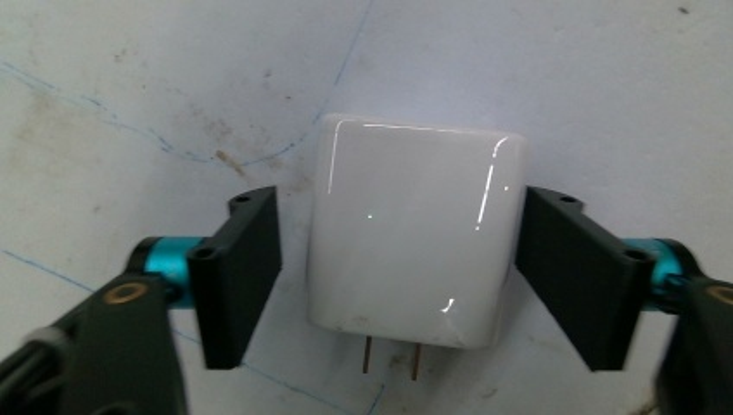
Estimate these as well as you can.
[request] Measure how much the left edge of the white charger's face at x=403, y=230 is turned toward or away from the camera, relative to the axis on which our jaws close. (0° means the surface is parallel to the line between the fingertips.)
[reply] away from the camera by 4 degrees
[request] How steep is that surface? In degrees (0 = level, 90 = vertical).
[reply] 3 degrees
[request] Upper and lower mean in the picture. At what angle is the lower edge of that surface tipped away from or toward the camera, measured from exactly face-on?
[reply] away from the camera by 7 degrees
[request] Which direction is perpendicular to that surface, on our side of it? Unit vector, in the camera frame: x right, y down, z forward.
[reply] (-0.07, 0.06, -1.00)
